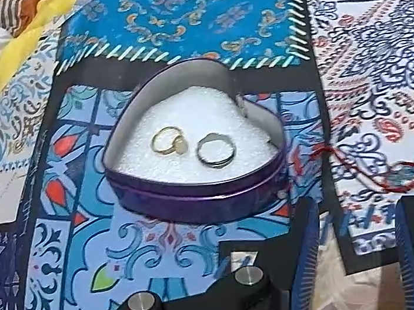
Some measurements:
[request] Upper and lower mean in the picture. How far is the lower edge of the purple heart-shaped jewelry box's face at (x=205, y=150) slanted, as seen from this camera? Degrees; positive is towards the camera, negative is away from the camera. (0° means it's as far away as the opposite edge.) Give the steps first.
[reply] Normal (right, down, forward): x=-0.17, y=-0.63, z=-0.76
Result: 40
